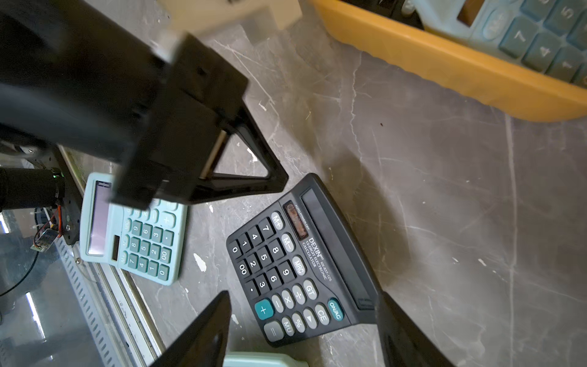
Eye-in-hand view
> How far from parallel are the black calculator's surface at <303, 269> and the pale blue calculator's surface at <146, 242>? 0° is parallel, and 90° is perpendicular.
18°
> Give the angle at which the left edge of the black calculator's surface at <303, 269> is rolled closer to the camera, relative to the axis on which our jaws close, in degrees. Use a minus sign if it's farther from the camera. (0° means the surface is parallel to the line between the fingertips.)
-30
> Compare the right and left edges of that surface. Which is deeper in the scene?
Left
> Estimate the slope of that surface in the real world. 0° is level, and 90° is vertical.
11°
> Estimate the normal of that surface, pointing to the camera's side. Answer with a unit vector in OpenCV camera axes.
[-0.53, 0.07, -0.84]
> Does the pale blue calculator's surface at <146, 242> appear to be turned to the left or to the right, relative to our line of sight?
Left
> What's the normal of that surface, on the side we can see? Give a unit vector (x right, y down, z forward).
[-0.25, 0.00, -0.97]
